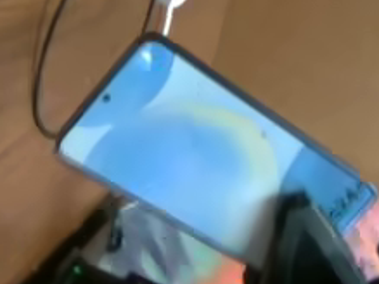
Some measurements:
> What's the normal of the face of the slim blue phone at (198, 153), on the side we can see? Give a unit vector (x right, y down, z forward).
(0.13, 0.50, -0.86)
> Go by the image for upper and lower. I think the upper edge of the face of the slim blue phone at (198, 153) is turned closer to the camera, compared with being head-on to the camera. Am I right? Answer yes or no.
Yes.
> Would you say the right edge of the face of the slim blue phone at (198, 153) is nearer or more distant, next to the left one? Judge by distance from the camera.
More distant.
